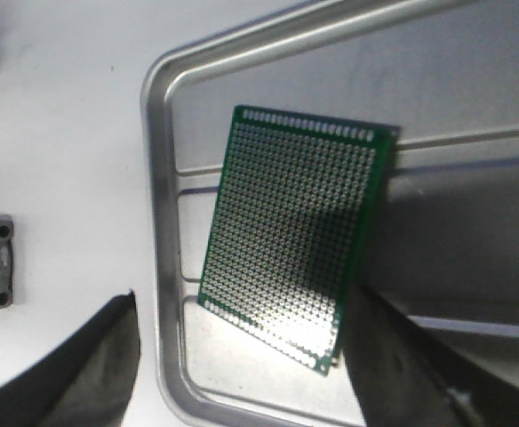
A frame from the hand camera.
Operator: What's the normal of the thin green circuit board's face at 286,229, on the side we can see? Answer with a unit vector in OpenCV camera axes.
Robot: [-0.55, 0.04, -0.83]
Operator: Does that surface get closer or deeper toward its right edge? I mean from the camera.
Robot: Closer
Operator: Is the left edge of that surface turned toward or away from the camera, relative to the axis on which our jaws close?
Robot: Away
